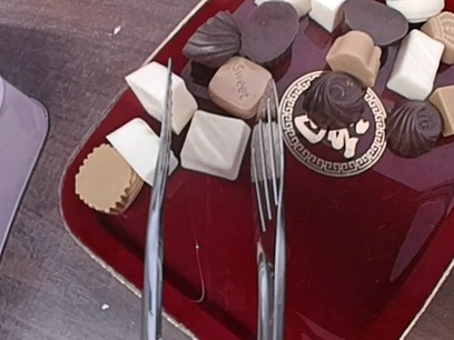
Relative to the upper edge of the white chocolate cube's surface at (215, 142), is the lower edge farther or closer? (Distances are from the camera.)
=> closer
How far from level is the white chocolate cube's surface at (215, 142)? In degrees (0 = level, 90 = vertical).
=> 1 degree
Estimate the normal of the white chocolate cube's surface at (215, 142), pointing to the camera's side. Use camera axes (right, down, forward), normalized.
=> [-0.04, -0.21, -0.98]
